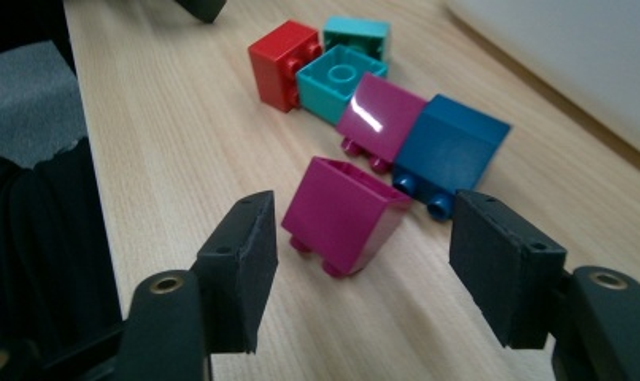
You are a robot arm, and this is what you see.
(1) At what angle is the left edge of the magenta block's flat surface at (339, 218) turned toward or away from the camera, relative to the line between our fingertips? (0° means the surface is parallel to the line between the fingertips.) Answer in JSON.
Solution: {"direction": "away", "degrees": 28}
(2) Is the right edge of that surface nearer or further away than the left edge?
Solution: Nearer.
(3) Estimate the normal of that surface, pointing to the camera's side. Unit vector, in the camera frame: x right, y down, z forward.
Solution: [-0.50, -0.02, -0.87]
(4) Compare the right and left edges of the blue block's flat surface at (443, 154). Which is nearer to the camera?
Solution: Right.
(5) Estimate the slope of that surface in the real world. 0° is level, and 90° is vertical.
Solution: 47°.
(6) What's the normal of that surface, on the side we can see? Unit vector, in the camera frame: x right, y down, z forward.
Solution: [-0.49, 0.10, -0.86]
